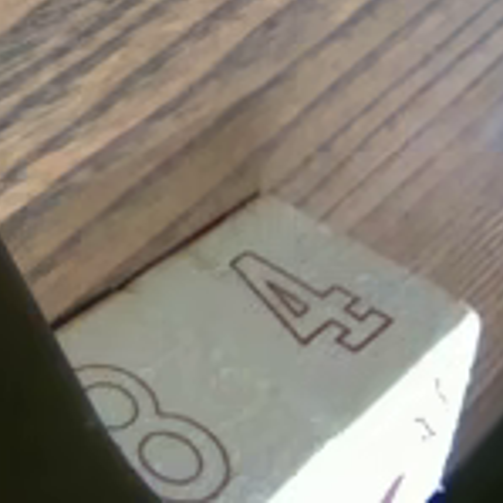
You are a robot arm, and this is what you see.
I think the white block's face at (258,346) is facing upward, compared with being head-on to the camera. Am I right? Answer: Yes
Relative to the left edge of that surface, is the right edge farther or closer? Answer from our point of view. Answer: Farther
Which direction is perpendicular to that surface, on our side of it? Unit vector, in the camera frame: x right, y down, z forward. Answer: [0.17, -0.78, -0.60]
